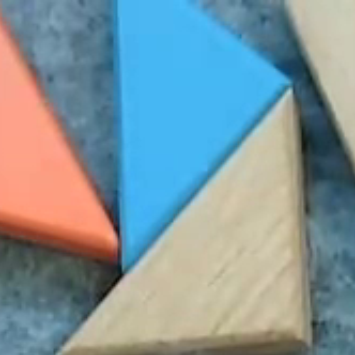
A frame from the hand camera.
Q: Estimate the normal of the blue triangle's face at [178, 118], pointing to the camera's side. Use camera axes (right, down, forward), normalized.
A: x=-0.25, y=-0.38, z=-0.89
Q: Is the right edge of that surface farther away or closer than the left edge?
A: closer
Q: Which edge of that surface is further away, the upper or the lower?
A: upper
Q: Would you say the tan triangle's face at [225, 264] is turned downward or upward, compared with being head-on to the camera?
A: up
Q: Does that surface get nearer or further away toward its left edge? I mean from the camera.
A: further away
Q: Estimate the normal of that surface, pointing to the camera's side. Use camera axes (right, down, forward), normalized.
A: x=-0.28, y=-0.42, z=-0.86
